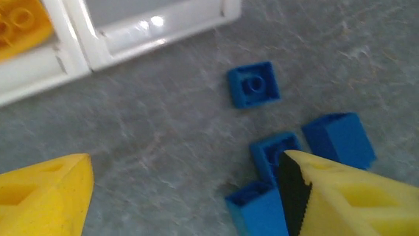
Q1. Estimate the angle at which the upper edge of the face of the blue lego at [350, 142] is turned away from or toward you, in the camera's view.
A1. 1 deg away

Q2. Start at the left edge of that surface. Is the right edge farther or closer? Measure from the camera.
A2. farther

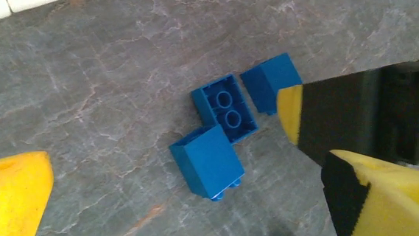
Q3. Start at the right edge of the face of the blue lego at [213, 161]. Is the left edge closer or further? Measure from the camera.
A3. closer

